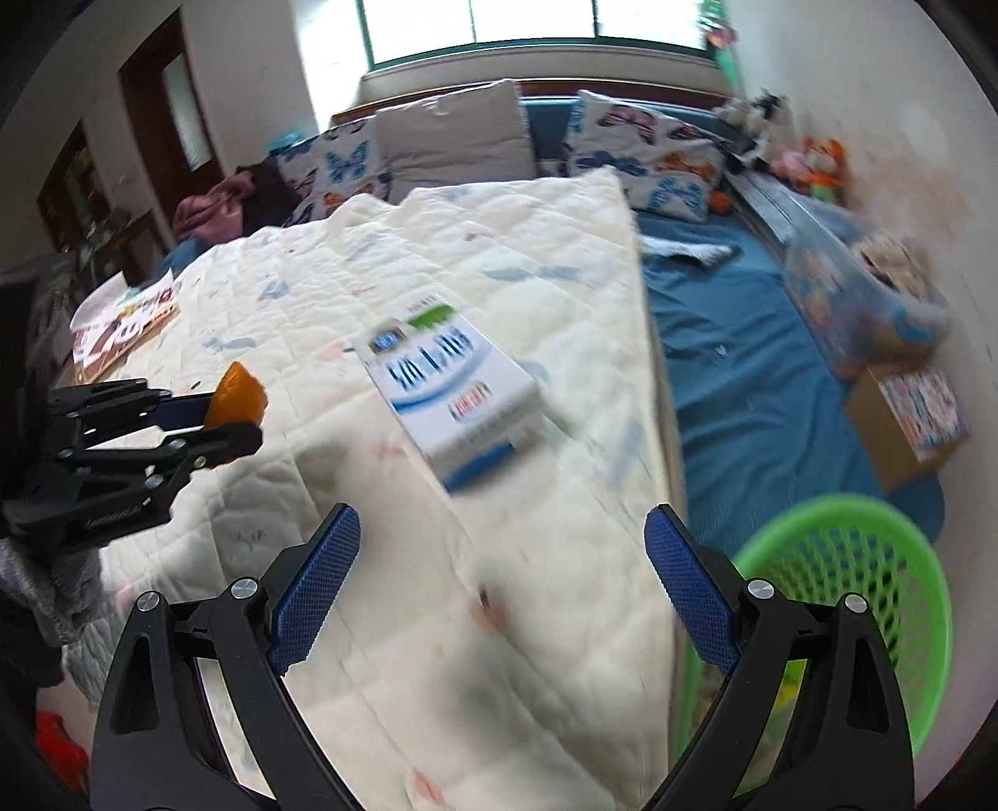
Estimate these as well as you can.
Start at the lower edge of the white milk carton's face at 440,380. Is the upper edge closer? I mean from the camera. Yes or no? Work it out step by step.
Normal (right, down, forward): x=-0.17, y=-0.60, z=-0.79
Result: No.

